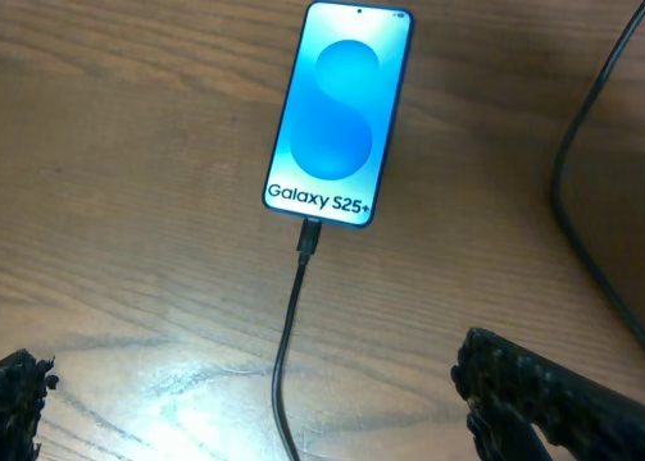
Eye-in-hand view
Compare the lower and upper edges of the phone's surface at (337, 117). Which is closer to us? Lower.
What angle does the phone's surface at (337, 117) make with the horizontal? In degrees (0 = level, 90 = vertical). 1 degree.
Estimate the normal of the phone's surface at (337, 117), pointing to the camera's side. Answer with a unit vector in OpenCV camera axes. x=0.06, y=-0.12, z=-0.99
